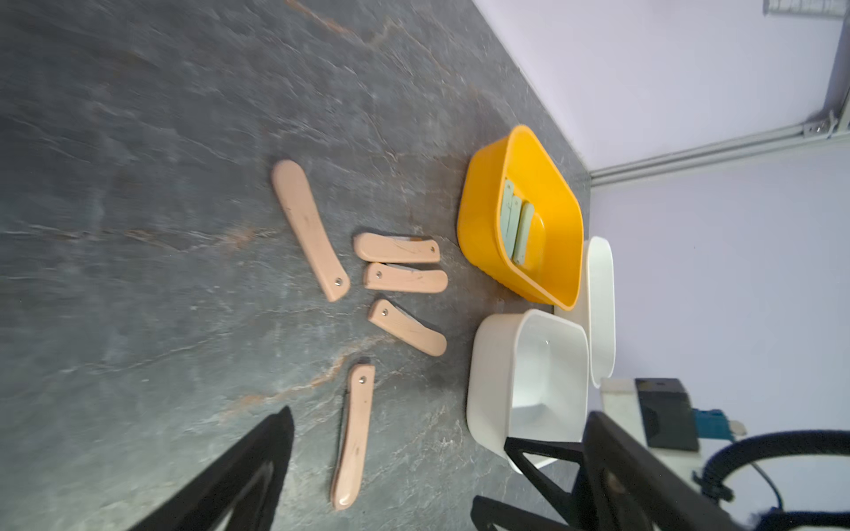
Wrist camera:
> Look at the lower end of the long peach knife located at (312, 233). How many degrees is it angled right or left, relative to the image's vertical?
Right by 23 deg.
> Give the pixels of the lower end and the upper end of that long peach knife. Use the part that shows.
(339, 298) and (281, 160)
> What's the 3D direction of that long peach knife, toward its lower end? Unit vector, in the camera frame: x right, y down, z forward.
[0.30, 0.90, 0.31]
